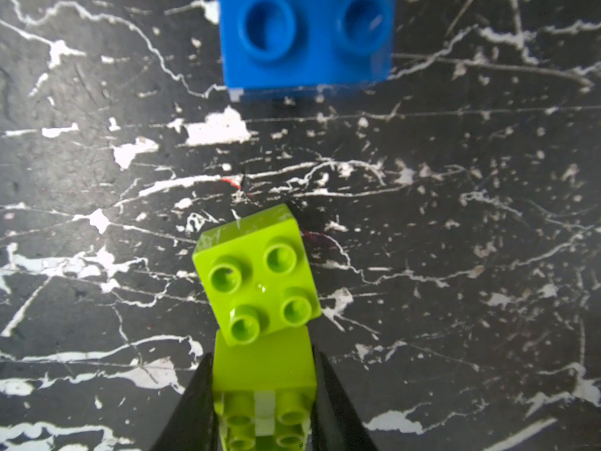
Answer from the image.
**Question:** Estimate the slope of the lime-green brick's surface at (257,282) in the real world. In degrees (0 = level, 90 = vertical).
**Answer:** 6°

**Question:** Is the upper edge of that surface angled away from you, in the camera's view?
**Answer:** No

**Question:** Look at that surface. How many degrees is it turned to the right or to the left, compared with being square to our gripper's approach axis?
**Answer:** 6° right

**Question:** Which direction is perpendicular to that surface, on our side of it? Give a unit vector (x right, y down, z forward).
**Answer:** [0.21, 0.20, -0.96]

